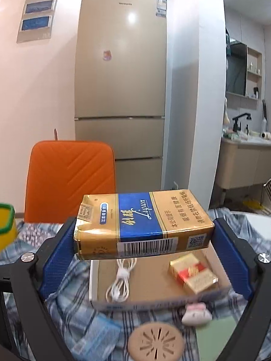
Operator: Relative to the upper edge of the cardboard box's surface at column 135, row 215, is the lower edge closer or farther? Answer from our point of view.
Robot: closer
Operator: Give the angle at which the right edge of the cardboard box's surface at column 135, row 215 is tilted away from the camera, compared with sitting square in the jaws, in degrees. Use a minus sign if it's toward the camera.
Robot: 1
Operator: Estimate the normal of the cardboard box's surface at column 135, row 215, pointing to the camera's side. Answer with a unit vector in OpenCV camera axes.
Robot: (0.01, -0.89, -0.46)
